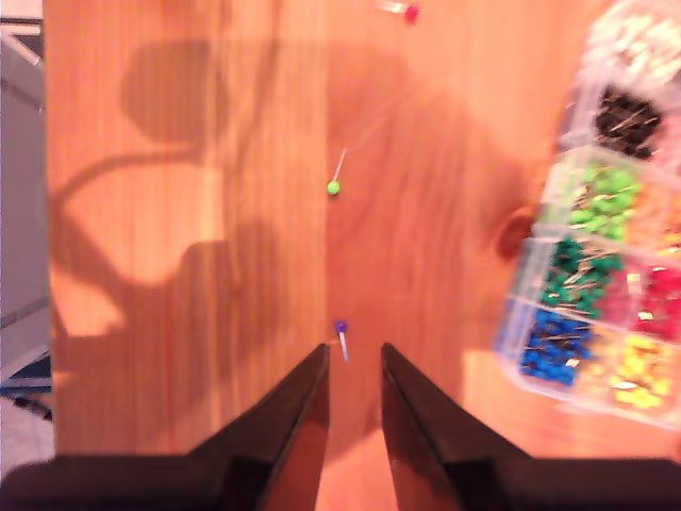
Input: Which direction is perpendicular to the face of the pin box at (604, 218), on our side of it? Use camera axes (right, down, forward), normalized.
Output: x=0.01, y=0.04, z=-1.00
